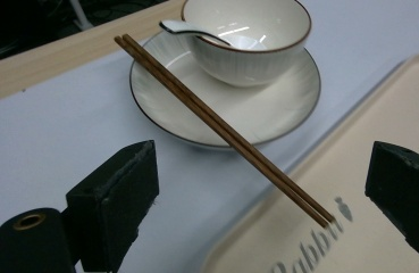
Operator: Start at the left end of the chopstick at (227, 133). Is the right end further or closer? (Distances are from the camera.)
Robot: Closer
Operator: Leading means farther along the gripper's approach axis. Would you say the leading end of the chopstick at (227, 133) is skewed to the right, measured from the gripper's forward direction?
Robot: No
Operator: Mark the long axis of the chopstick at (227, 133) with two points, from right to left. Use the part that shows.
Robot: (330, 225) and (118, 35)
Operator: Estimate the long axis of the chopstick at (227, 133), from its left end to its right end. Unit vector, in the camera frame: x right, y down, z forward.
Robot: [0.67, 0.63, -0.40]
